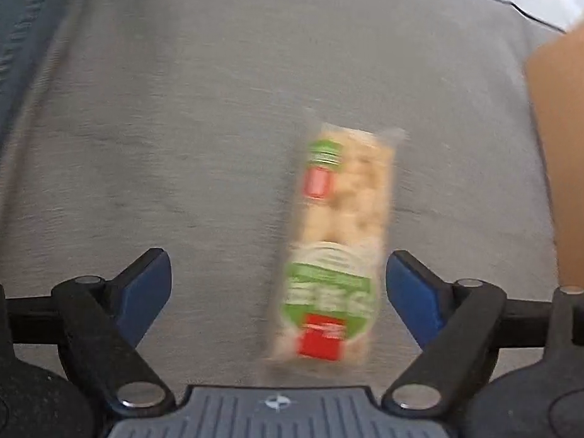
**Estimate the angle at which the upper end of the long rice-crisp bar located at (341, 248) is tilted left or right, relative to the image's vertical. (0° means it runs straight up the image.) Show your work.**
Ends: upper (361, 125); lower (317, 369)
Result: Right by 10 degrees

